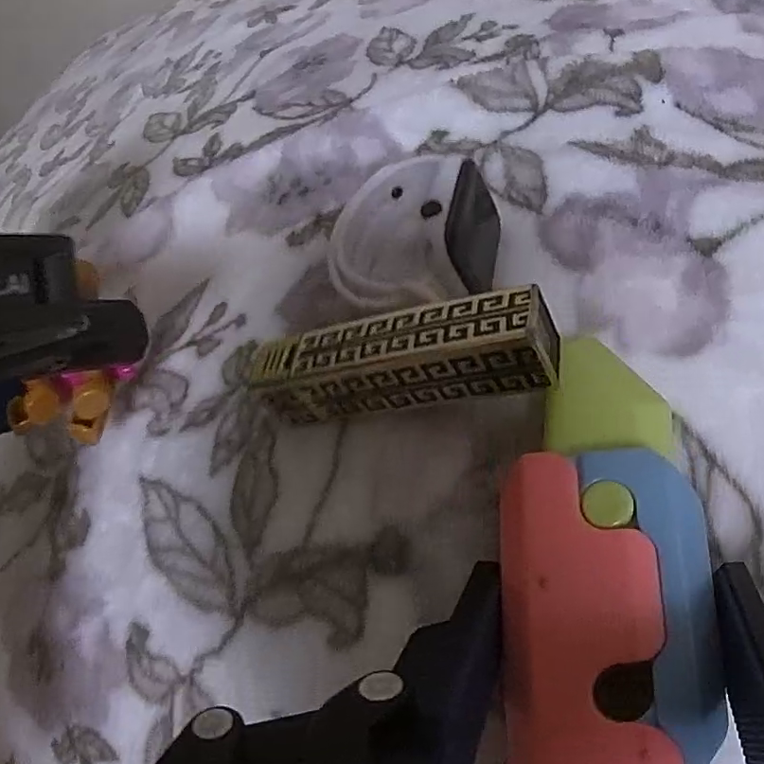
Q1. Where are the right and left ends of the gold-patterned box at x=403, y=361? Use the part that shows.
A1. x=558, y=331 and x=250, y=396

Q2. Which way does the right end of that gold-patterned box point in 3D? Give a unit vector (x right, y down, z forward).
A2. x=0.84, y=-0.16, z=-0.52

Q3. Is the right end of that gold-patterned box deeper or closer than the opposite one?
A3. Closer.

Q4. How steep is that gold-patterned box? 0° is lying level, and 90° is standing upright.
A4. 10°.

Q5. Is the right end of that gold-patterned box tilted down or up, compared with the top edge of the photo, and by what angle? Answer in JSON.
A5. {"direction": "up", "degrees": 12}

